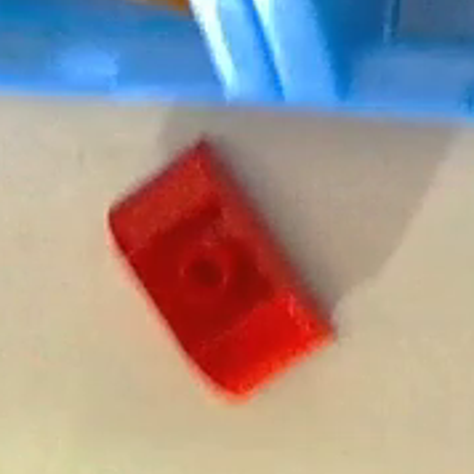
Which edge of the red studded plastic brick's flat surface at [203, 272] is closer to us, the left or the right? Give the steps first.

Normal (right, down, forward): x=-0.18, y=0.01, z=-0.98
Result: The right edge.

